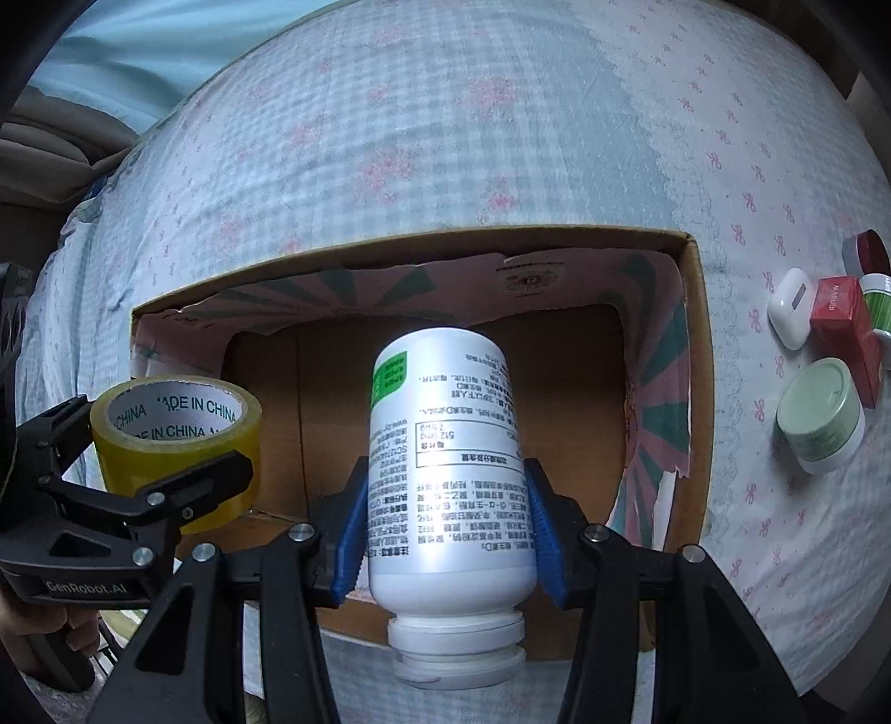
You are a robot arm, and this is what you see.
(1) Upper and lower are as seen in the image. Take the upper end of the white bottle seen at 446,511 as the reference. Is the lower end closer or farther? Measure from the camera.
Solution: Closer.
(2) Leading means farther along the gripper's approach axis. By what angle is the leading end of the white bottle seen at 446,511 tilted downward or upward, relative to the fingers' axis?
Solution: Up by 45°.
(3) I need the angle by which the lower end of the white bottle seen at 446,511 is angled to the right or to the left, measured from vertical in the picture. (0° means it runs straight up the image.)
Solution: Right by 3°.
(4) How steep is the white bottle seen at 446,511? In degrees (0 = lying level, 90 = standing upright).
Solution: 29°.
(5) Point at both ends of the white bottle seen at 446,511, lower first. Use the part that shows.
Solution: 457,689 and 435,328
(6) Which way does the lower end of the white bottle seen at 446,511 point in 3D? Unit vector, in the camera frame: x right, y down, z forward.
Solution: (0.06, 0.83, -0.55)
